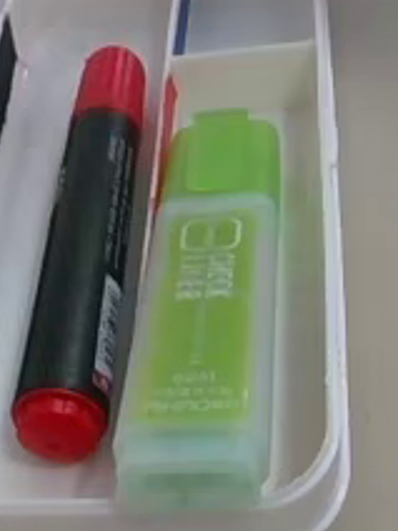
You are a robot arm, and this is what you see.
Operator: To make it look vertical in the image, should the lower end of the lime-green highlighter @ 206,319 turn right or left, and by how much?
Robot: turn it 6 deg right
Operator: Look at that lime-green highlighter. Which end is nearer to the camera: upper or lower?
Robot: the lower end
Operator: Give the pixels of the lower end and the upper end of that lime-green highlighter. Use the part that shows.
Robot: 185,514 and 228,110
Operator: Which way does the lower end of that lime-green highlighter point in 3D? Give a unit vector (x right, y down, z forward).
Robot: x=-0.07, y=0.61, z=-0.79
